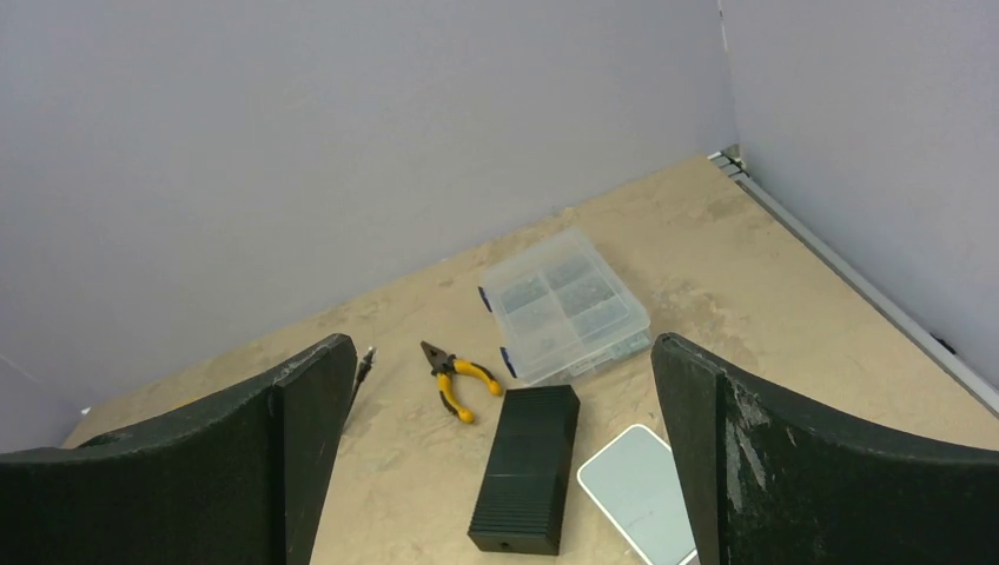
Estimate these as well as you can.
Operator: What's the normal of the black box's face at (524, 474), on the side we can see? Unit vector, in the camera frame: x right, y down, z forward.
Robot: (-0.38, -0.74, -0.55)
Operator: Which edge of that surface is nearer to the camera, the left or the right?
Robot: right
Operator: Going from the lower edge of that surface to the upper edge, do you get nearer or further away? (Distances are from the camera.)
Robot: further away
